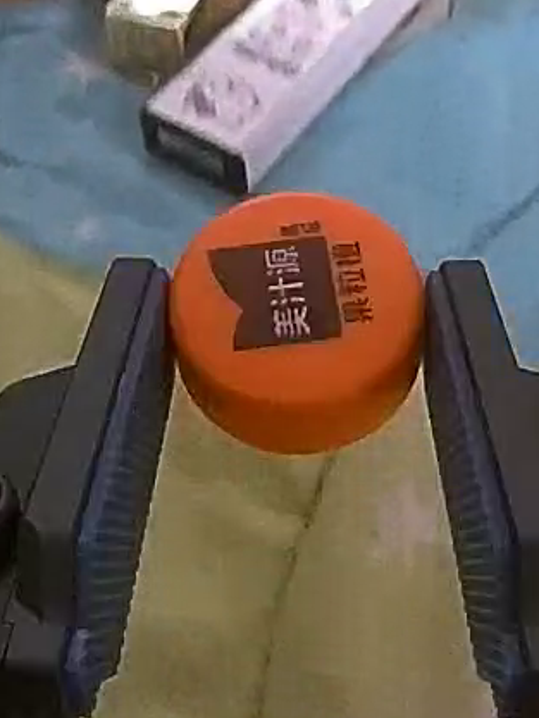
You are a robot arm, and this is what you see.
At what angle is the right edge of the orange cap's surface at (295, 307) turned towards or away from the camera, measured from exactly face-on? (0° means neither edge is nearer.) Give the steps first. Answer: Normal (right, down, forward): x=-0.02, y=-0.45, z=-0.89
Result: 0 deg.
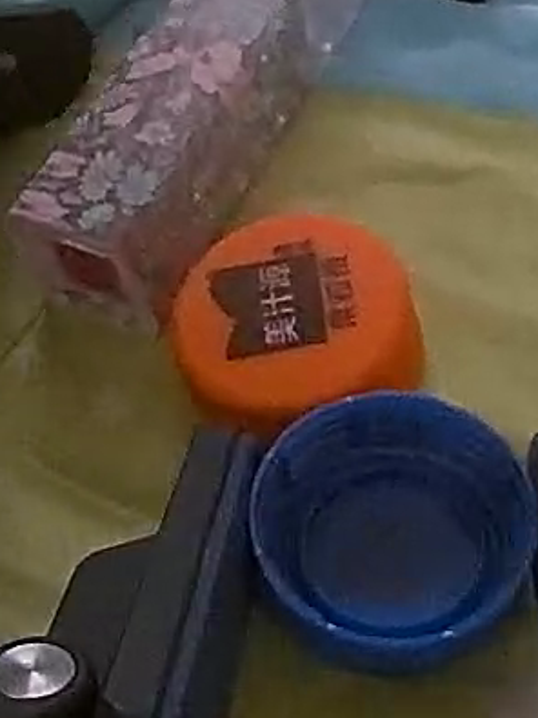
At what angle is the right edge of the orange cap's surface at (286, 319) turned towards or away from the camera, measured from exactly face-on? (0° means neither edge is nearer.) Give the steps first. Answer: Normal (right, down, forward): x=-0.19, y=-0.51, z=-0.84
Result: Towards the camera by 12 deg.
